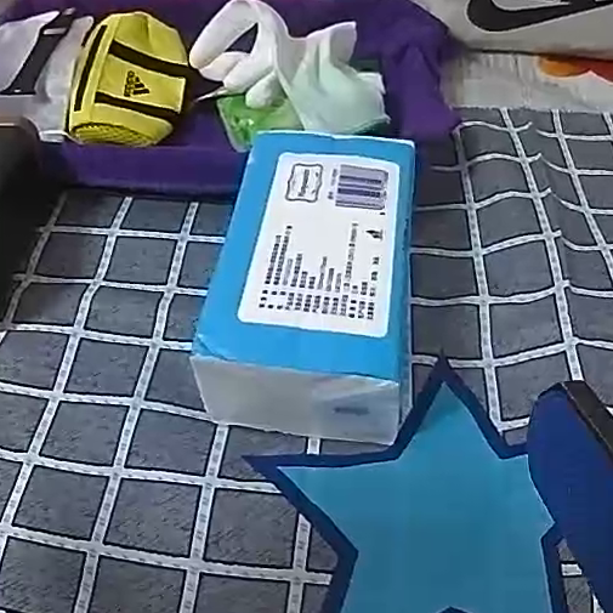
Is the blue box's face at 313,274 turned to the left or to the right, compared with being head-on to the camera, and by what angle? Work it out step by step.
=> Normal (right, down, forward): x=0.00, y=-0.63, z=-0.78
Result: 0°
